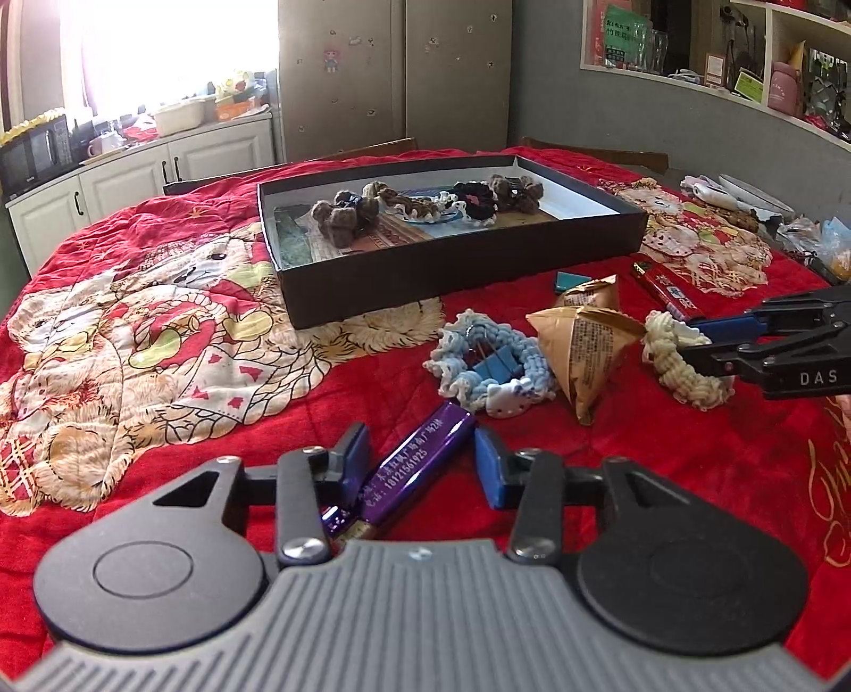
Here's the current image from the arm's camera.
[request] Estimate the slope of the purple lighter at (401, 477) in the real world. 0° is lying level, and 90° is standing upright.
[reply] 1°
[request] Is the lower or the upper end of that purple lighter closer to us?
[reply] lower
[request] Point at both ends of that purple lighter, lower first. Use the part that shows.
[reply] (334, 544) and (465, 408)
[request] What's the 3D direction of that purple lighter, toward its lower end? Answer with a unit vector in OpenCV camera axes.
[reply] (-0.61, 0.51, -0.61)
